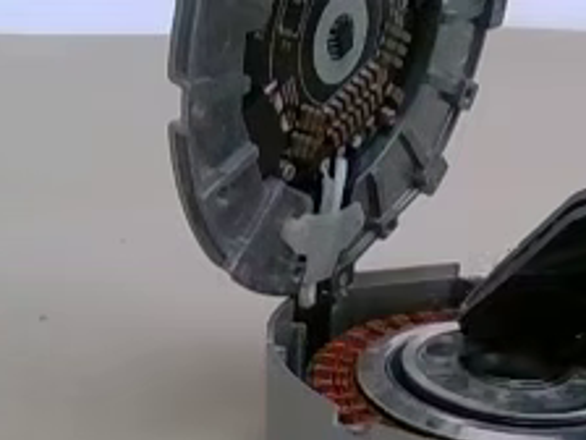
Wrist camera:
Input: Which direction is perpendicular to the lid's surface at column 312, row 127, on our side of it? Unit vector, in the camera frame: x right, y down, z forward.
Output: x=0.68, y=0.28, z=-0.68
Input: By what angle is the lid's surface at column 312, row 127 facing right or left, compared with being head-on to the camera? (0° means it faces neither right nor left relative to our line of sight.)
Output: right by 45 degrees
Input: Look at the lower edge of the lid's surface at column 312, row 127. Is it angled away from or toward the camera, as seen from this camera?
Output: away from the camera
